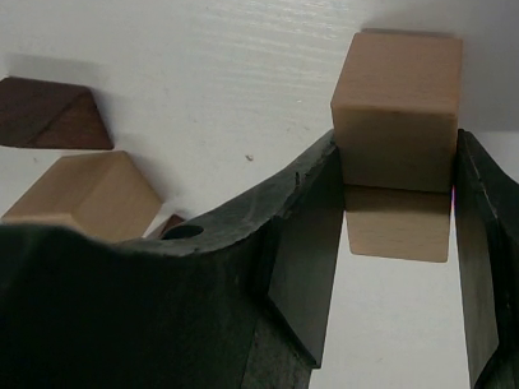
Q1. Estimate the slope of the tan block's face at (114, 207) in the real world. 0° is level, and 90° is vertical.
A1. 86°

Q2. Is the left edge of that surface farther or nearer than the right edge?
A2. Nearer

